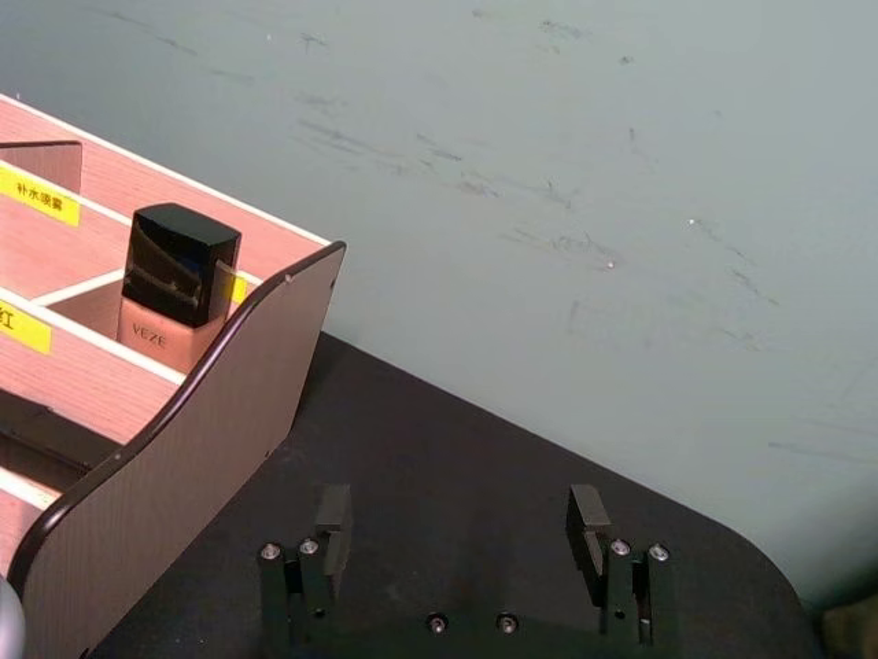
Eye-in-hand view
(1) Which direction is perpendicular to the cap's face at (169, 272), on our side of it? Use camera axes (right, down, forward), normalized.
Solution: (-0.15, 0.36, -0.92)
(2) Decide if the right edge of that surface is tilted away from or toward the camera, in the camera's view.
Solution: Toward
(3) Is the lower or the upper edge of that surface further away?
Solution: Lower
